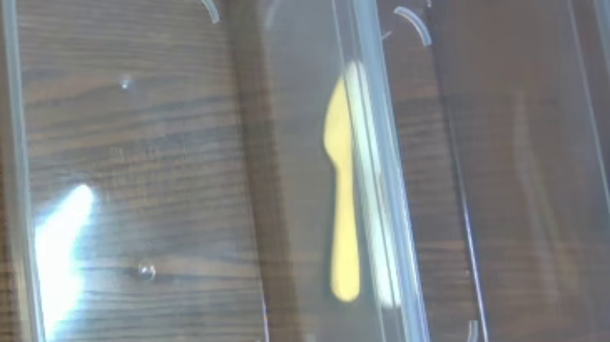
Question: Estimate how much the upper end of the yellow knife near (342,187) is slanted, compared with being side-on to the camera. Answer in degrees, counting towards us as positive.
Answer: -4

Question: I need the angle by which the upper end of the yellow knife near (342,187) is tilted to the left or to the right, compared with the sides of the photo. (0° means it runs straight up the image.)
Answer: 3 deg left

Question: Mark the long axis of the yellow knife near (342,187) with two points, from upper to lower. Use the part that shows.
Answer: (336,66) and (348,301)

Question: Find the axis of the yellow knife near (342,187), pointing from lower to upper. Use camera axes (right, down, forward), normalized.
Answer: (-0.09, -0.99, 0.11)

